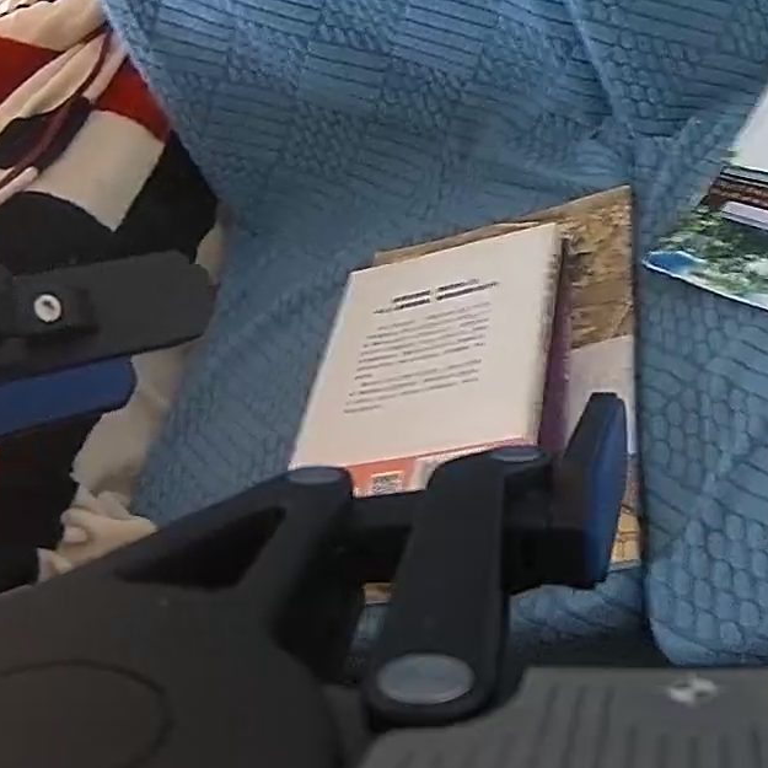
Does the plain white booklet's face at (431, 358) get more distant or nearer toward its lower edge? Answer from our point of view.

nearer

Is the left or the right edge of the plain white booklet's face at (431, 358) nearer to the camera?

the right edge

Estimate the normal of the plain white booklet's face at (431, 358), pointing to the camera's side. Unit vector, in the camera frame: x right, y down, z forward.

x=-0.52, y=-0.61, z=-0.60

